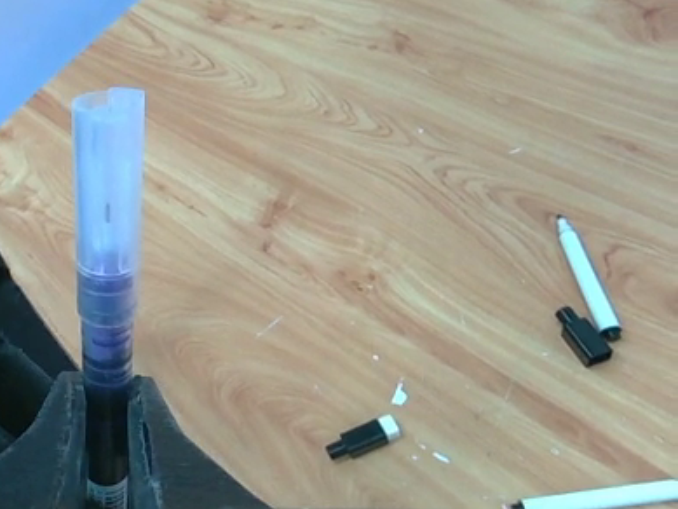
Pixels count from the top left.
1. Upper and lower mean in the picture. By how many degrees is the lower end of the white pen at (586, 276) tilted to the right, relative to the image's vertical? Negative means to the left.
24
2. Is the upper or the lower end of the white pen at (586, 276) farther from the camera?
the upper end
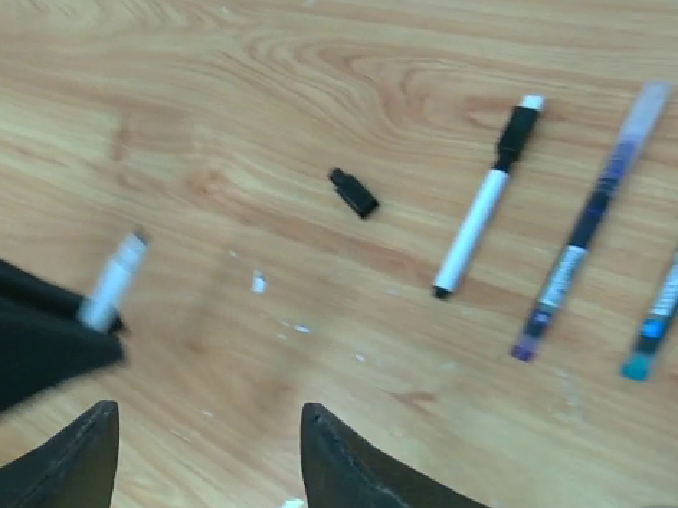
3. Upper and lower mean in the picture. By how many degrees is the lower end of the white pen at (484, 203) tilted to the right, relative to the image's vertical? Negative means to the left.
-25
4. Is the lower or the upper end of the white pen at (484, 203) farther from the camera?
the upper end
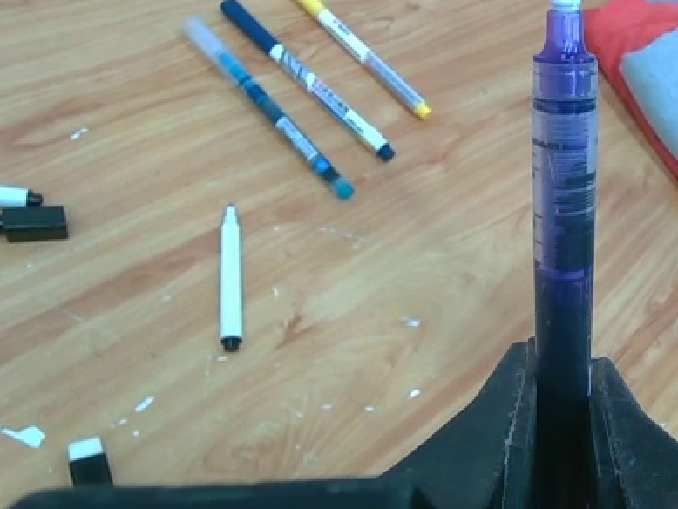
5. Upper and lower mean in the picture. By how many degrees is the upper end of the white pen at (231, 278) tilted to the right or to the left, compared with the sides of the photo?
0°
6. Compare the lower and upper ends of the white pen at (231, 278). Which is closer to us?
the lower end
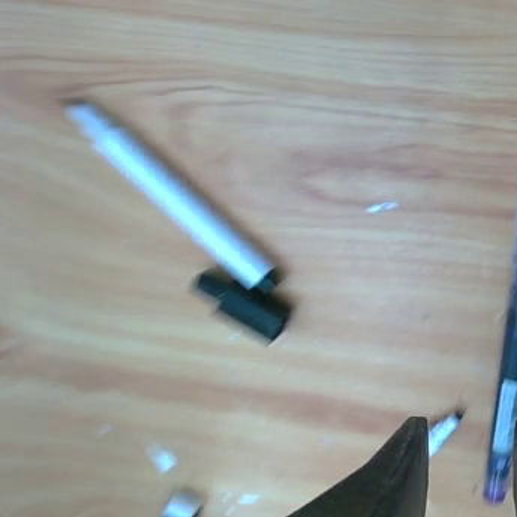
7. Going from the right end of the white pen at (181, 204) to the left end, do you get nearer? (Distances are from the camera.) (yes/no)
no
